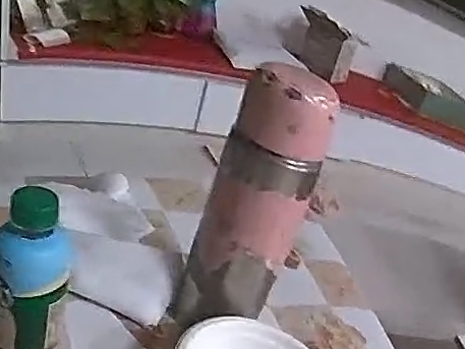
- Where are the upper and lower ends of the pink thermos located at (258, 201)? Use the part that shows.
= (307, 64) and (203, 338)
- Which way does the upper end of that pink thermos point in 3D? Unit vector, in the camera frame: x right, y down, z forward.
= (0.31, -0.84, -0.44)
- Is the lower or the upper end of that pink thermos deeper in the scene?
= The lower end.
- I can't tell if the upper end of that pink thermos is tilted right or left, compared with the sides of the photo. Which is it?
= Right.
